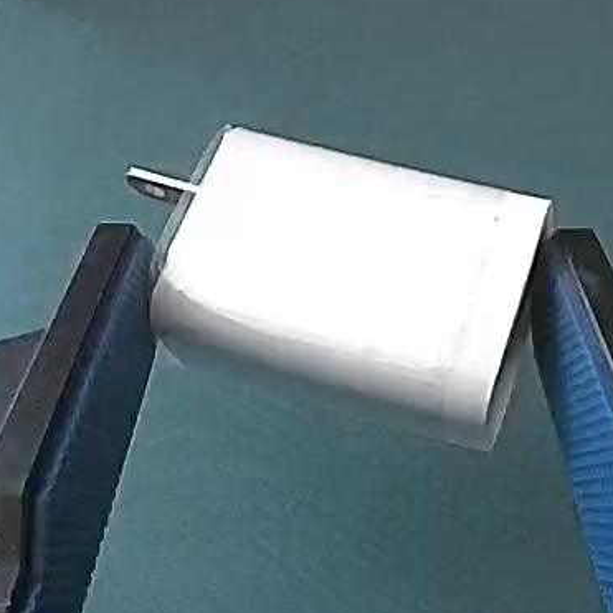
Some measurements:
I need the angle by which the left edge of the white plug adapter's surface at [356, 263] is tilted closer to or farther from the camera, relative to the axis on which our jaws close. farther by 7°
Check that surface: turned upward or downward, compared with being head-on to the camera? up
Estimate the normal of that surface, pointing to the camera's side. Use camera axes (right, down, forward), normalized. x=-0.15, y=-0.36, z=-0.92
